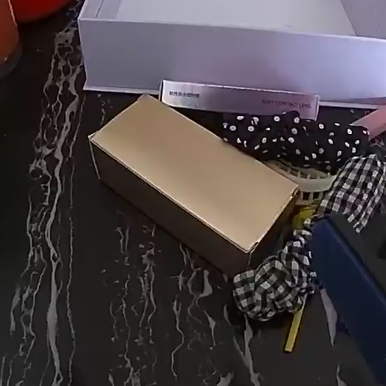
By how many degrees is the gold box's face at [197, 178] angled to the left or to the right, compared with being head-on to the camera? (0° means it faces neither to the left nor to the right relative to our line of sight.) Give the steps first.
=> Normal (right, down, forward): x=0.04, y=-0.53, z=-0.84
Result: 3 degrees right
